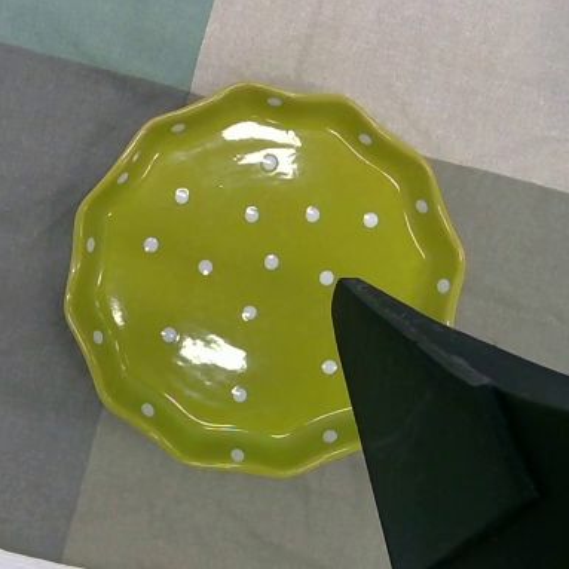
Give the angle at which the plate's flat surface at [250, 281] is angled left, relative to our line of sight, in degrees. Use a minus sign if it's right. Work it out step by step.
Normal (right, down, forward): (0.21, 0.17, -0.96)
Result: -9
